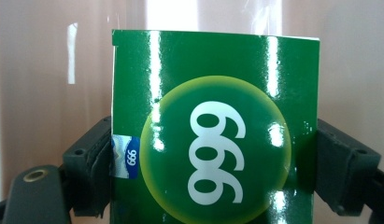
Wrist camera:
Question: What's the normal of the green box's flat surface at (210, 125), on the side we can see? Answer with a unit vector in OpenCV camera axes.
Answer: [0.02, 0.03, -1.00]

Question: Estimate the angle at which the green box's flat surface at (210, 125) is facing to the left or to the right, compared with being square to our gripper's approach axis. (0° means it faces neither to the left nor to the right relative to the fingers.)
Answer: 1 deg to the left.

